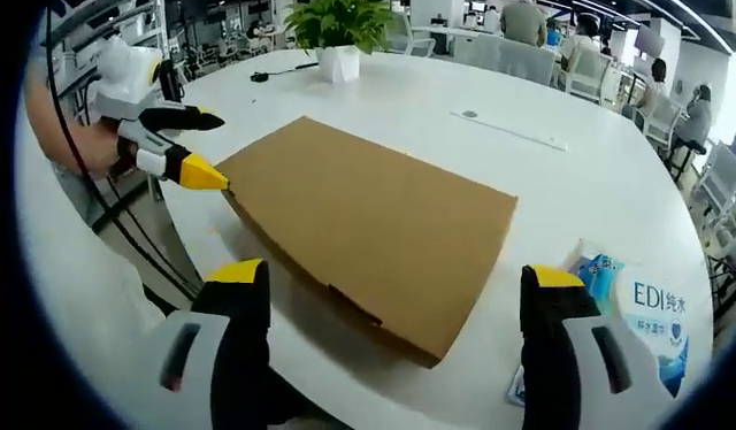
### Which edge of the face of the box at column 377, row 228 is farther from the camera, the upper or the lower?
upper

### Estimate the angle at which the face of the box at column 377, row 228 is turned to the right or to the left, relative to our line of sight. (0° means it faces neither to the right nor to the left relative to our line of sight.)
left by 3°

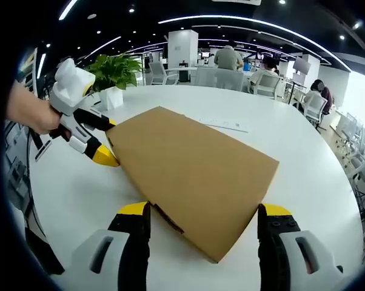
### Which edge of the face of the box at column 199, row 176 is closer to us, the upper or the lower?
lower

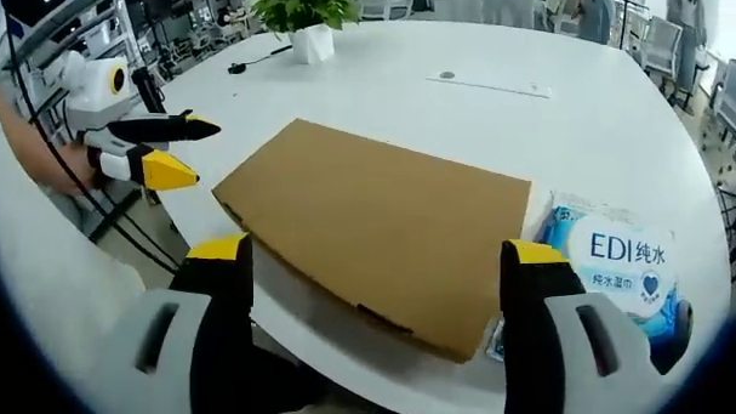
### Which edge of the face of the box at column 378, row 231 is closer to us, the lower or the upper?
lower

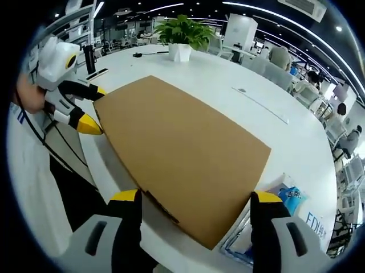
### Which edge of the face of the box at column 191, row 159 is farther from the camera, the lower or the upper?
upper

